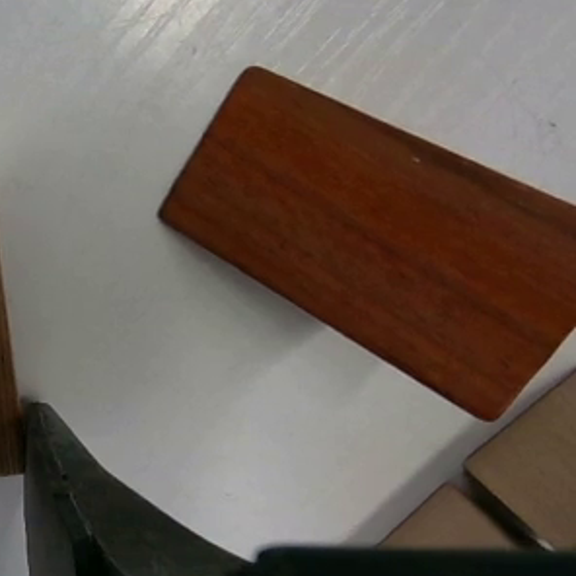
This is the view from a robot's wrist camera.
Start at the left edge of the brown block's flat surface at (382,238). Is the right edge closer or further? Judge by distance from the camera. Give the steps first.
Normal (right, down, forward): (-0.29, -0.05, -0.96)
Result: closer

